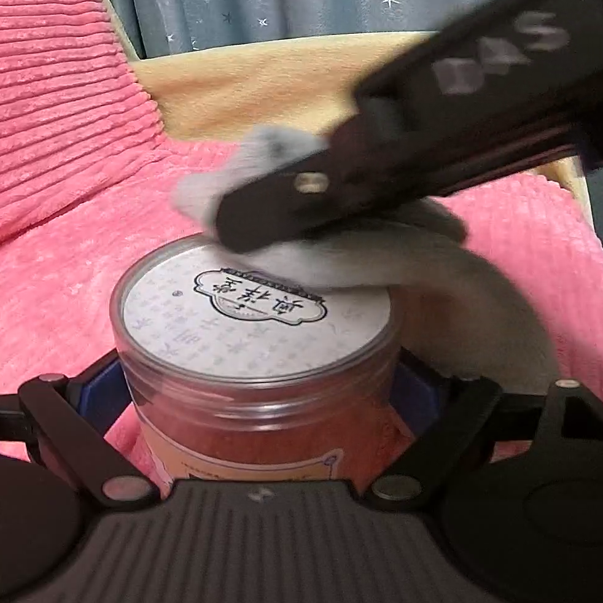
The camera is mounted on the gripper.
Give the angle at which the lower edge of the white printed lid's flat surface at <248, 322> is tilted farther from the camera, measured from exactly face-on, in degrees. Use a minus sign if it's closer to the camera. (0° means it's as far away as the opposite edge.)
-50
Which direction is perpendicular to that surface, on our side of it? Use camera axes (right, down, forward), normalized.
[0.04, -0.80, -0.60]
